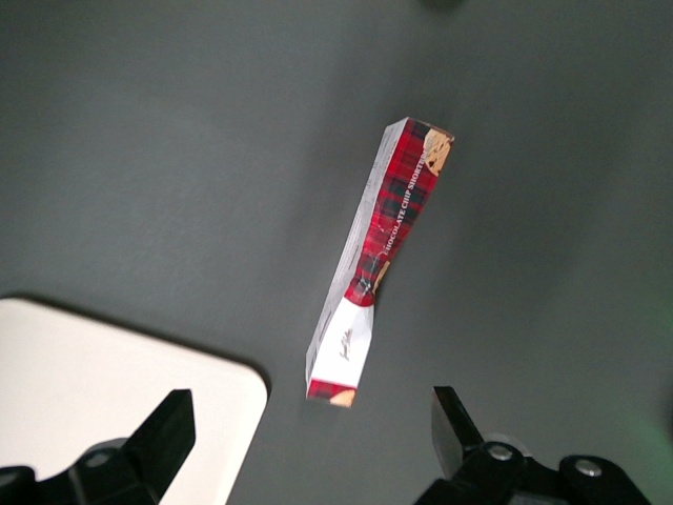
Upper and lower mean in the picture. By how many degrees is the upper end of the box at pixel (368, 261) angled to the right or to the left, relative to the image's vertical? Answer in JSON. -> {"direction": "right", "degrees": 21}
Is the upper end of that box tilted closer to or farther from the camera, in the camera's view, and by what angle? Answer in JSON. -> {"direction": "closer", "degrees": 15}
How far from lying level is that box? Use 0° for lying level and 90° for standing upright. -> 4°
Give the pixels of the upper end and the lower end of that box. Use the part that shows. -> (422, 122) and (314, 400)
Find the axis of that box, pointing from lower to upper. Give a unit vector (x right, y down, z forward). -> (0.33, -0.91, -0.23)
